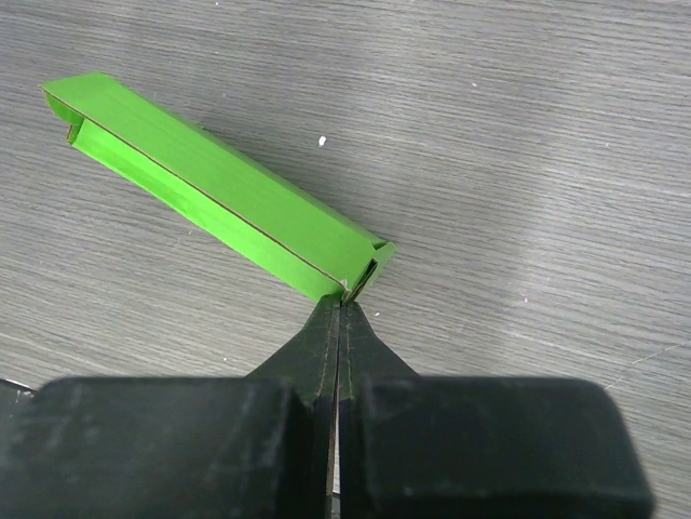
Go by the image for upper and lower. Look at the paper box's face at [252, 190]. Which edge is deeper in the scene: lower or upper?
Upper
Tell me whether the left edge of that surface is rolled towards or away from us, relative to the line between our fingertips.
Towards
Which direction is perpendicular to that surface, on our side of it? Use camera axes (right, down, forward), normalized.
[0.26, -0.50, -0.83]
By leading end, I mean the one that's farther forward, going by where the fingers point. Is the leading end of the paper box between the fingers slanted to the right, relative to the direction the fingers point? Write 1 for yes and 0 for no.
0
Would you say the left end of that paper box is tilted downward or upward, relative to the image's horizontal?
Up
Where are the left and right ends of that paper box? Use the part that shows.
[44, 82] and [374, 283]
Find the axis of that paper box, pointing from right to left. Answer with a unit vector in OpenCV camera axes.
[-0.85, -0.52, 0.07]
